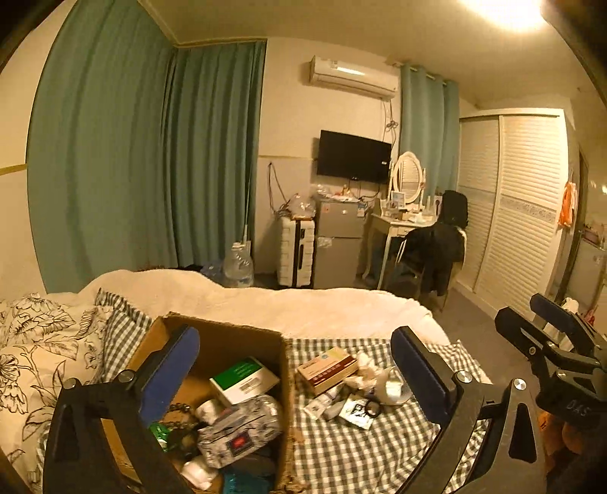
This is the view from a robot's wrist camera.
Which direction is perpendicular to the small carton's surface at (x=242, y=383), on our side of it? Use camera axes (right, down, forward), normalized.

[0.12, -0.93, -0.36]

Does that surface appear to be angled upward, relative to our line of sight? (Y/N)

Y

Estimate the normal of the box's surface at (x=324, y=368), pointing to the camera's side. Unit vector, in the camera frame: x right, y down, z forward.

[-0.20, -0.95, -0.24]

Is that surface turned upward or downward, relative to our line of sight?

Up.

